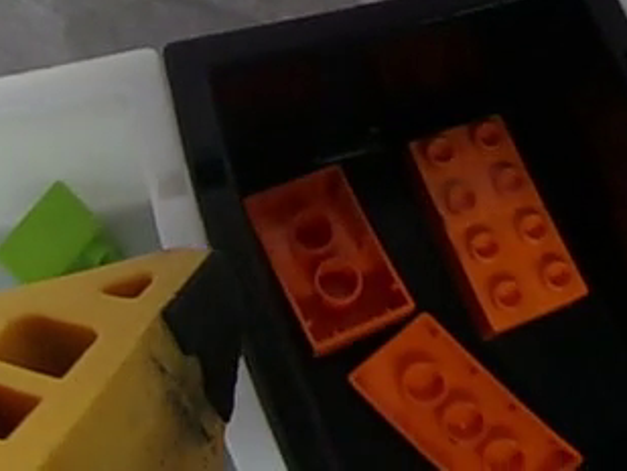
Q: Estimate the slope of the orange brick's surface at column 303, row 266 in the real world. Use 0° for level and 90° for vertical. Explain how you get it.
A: Normal (right, down, forward): x=0.02, y=-0.22, z=-0.97
Up: x=0.01, y=-0.27, z=-0.96
Result: 2°
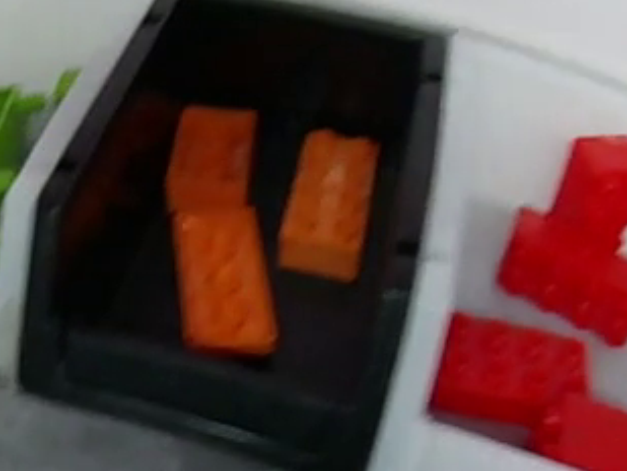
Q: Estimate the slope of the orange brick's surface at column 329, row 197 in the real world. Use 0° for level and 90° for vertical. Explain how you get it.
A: Normal (right, down, forward): x=0.07, y=-0.63, z=-0.77
Up: x=0.08, y=-0.66, z=-0.74
Result: 3°
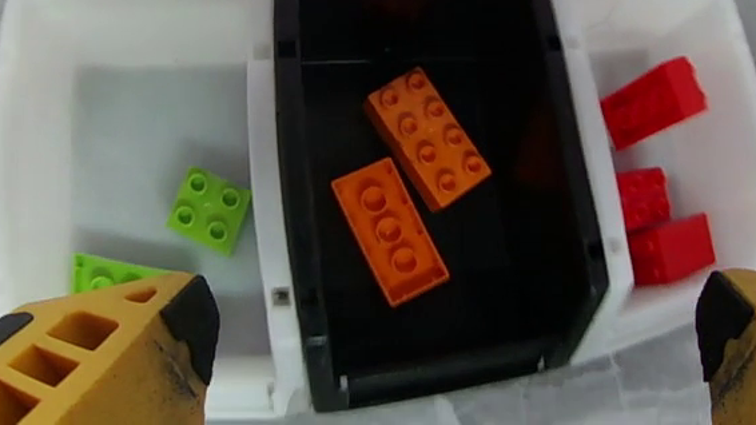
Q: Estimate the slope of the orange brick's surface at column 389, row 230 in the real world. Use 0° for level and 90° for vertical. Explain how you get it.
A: Normal (right, down, forward): x=0.19, y=-0.06, z=-0.98
Up: x=0.16, y=-0.11, z=-0.98
Result: 3°
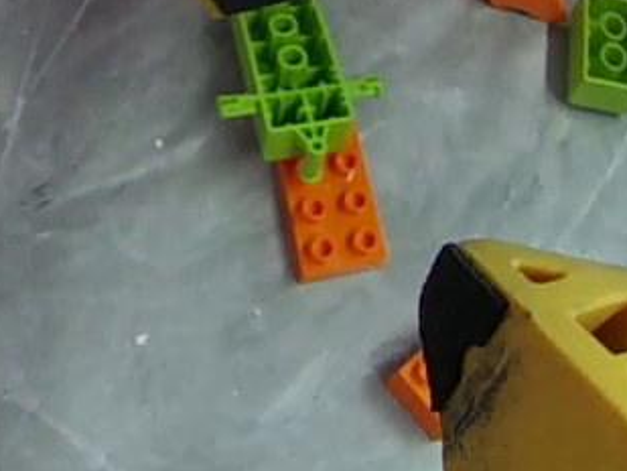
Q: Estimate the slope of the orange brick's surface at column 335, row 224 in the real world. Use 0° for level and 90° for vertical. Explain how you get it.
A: Normal (right, down, forward): x=0.12, y=-0.20, z=-0.97
Up: x=0.17, y=-0.34, z=-0.93
Result: 8°
